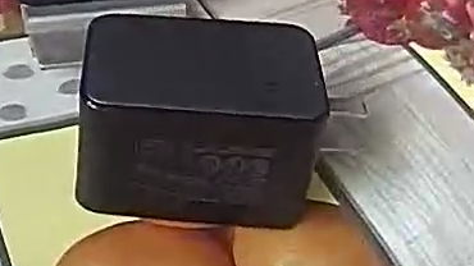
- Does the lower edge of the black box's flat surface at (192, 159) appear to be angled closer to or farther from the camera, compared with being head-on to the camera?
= farther
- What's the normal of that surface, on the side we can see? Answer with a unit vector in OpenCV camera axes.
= (0.07, 0.62, -0.78)
